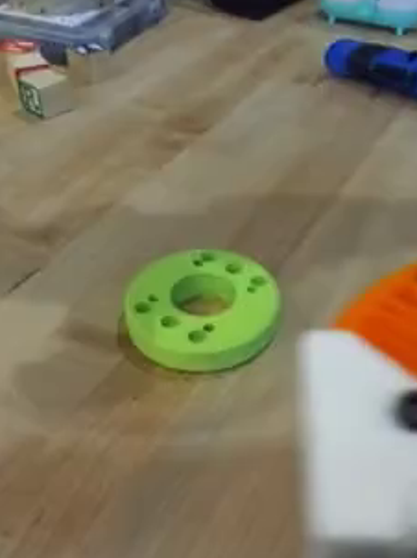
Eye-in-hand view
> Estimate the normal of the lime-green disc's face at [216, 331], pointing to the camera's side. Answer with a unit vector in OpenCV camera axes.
x=-0.01, y=-0.75, z=-0.66
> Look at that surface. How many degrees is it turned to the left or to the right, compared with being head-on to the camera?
1° to the left
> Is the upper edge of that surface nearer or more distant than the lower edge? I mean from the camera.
More distant
